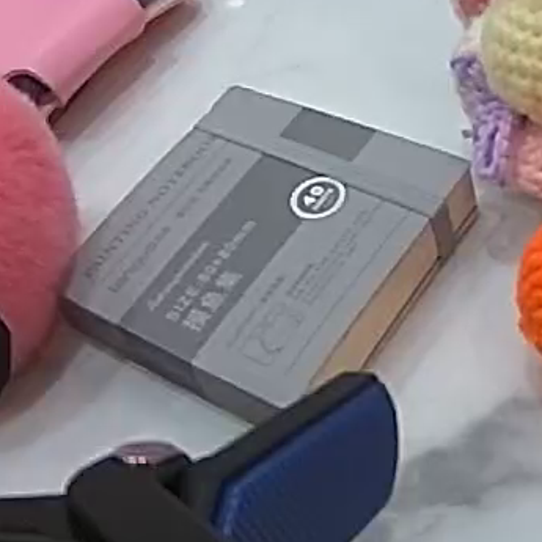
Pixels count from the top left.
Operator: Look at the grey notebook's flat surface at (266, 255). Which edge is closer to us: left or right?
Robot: The right edge
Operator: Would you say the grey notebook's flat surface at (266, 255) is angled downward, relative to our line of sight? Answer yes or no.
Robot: No
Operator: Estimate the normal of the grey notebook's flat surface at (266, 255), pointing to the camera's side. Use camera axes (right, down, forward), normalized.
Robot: [-0.28, -0.65, -0.71]
